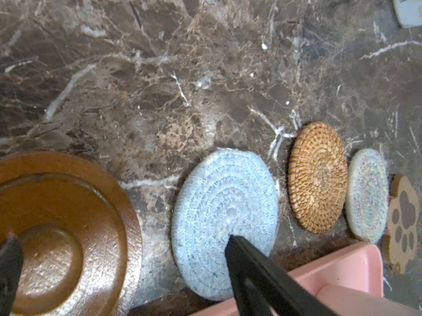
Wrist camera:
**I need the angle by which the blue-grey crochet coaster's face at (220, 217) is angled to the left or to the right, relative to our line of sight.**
to the right by 49 deg

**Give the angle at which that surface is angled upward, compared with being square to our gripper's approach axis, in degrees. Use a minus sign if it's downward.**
27

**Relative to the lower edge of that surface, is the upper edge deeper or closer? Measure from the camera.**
closer

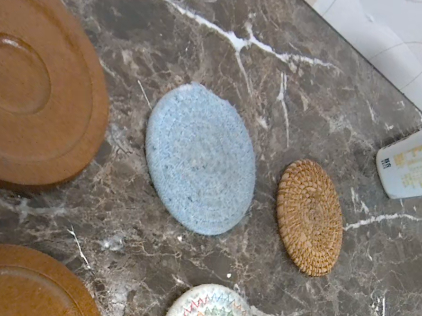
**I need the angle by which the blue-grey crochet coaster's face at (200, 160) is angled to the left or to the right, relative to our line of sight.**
to the right by 47 deg

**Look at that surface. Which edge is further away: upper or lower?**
the upper edge

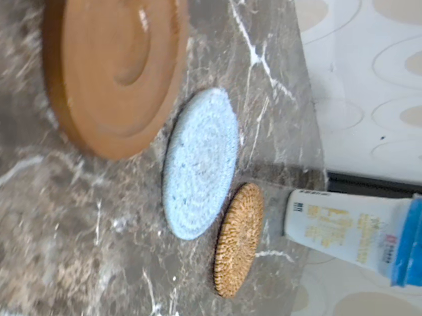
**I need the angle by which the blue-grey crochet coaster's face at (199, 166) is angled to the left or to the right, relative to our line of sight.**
to the right by 71 deg

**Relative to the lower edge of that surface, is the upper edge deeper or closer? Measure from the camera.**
closer

